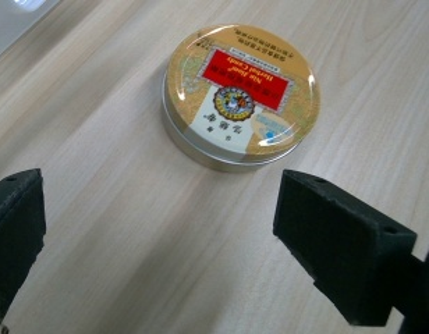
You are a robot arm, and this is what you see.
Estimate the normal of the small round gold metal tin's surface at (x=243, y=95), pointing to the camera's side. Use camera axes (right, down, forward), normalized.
x=0.29, y=-0.34, z=-0.89
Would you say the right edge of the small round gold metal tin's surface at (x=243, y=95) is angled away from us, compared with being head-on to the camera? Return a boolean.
true
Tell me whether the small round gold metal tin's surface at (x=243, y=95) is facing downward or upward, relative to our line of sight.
upward
